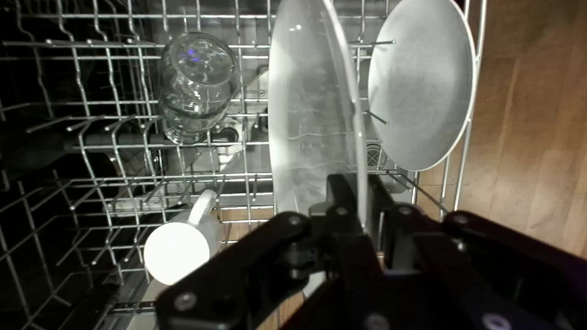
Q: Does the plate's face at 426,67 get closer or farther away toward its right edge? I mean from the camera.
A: Closer.
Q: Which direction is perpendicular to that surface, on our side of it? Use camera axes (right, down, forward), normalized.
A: [-0.89, 0.12, -0.44]
